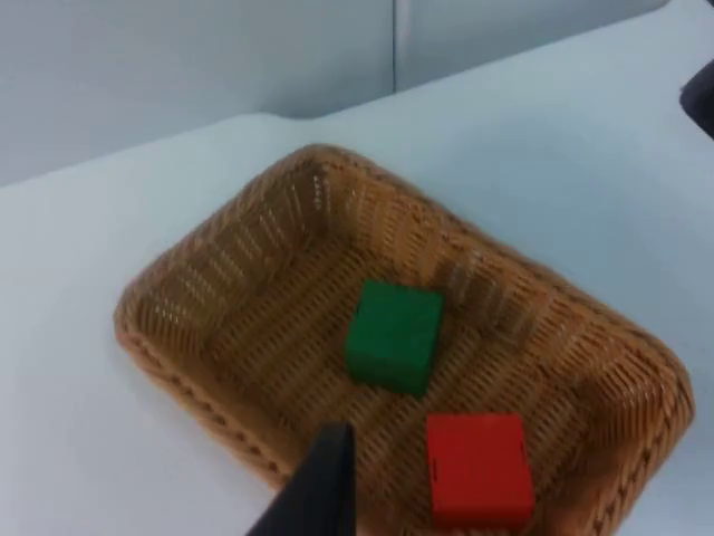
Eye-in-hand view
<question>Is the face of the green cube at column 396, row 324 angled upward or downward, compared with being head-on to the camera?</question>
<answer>up</answer>
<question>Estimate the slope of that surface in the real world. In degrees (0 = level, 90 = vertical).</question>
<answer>2 degrees</answer>
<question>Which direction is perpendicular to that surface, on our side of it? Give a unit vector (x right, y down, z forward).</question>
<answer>x=-0.09, y=-0.52, z=-0.85</answer>
